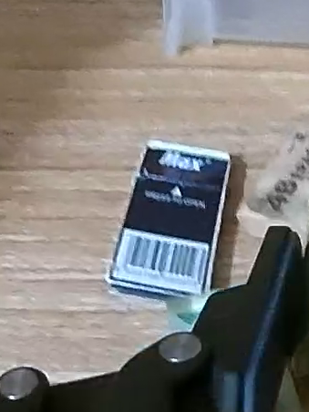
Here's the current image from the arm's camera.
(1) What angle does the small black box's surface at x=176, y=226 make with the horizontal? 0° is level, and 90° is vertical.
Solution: 0°
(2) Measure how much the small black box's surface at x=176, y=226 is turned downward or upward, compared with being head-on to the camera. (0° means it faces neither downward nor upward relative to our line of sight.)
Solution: Upward by 30°
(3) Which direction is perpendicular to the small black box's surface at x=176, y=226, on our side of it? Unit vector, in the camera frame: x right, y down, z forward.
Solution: x=-0.09, y=-0.54, z=-0.84
